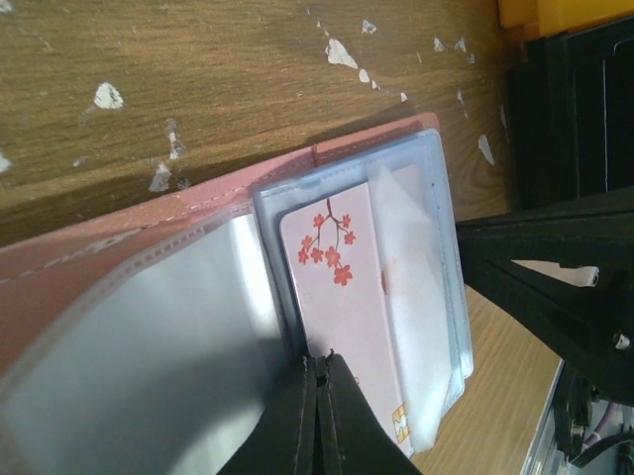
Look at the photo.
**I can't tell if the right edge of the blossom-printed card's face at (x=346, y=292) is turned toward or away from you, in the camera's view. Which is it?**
away

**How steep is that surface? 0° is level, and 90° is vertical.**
7 deg

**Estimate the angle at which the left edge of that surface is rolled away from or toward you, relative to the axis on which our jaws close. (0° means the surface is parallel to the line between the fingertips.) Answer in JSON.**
{"direction": "toward", "degrees": 40}

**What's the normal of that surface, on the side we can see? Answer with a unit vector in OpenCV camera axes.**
(0.64, 0.02, -0.77)

